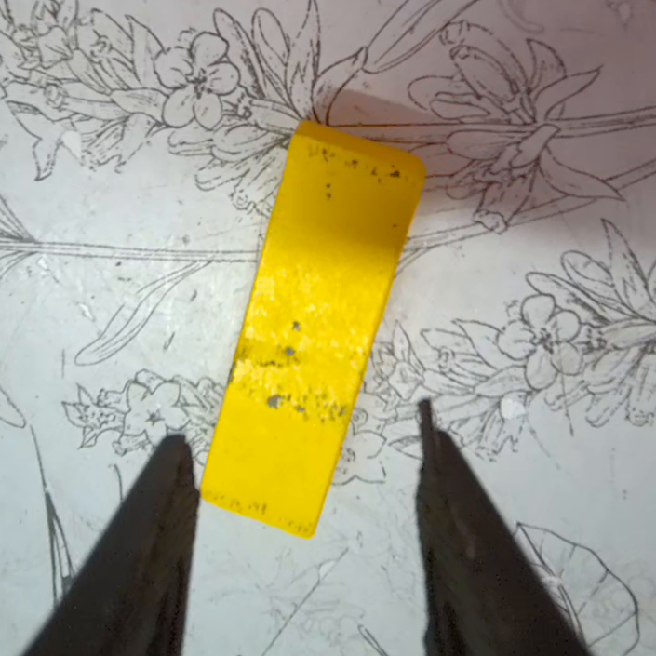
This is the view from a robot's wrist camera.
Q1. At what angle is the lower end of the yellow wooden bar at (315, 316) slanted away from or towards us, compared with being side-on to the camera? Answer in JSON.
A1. {"direction": "away", "degrees": 30}

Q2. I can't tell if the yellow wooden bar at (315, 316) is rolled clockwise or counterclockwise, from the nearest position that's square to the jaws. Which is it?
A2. CW

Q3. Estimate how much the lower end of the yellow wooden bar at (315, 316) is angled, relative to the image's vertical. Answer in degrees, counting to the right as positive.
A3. -14

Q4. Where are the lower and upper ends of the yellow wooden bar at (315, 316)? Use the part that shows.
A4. (264, 524) and (359, 137)

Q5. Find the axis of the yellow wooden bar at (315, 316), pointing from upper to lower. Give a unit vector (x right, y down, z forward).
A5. [-0.24, 0.85, 0.47]

